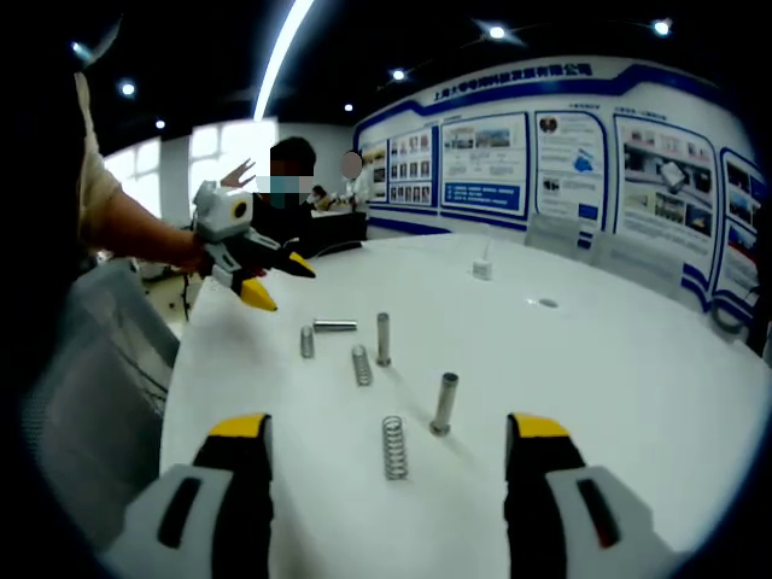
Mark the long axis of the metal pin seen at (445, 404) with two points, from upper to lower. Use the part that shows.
(451, 372) and (437, 435)
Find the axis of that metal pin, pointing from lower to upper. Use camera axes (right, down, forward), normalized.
(0.00, -0.93, -0.37)
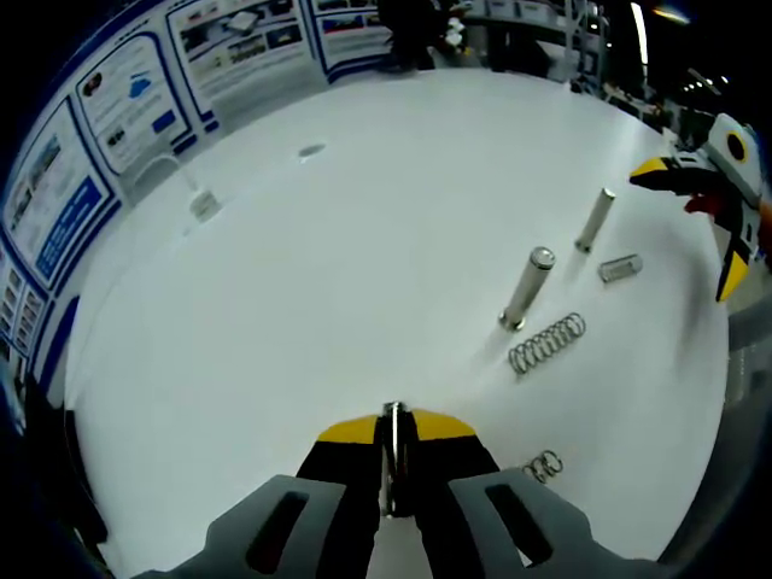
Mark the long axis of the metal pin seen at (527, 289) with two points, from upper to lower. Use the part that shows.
(546, 248) and (505, 329)
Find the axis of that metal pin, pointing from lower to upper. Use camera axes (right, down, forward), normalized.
(-0.15, -0.57, -0.81)
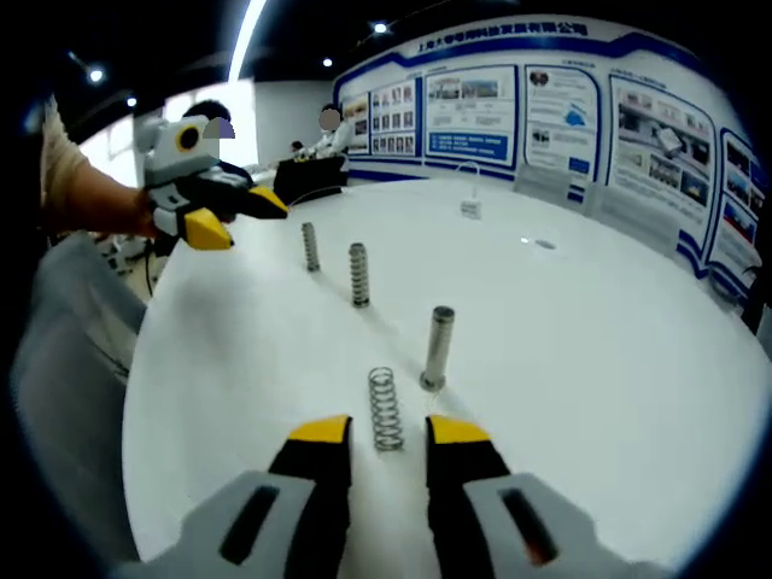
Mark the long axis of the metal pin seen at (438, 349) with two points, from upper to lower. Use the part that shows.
(443, 306) and (432, 391)
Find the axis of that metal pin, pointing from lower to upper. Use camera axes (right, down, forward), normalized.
(-0.04, -0.84, -0.54)
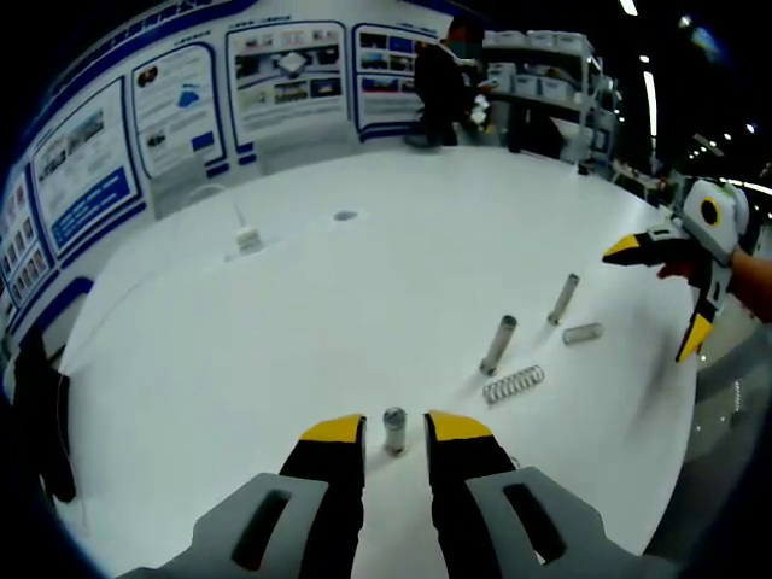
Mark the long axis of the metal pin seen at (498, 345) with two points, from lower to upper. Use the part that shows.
(484, 374) and (511, 316)
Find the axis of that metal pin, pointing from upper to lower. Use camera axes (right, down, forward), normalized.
(0.02, 0.77, 0.64)
